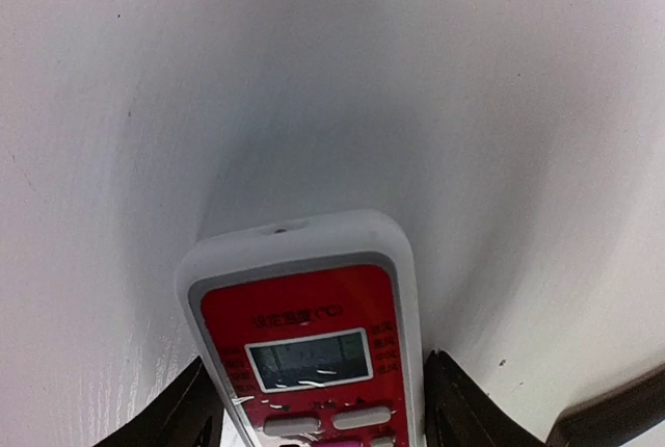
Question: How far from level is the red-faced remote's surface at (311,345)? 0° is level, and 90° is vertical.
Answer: 1 degree

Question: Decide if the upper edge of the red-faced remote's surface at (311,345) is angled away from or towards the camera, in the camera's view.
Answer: towards the camera

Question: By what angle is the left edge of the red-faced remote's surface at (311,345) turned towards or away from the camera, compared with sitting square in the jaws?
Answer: towards the camera by 1 degree

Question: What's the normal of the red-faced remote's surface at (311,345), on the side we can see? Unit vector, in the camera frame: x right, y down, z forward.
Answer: x=0.04, y=0.30, z=-0.95

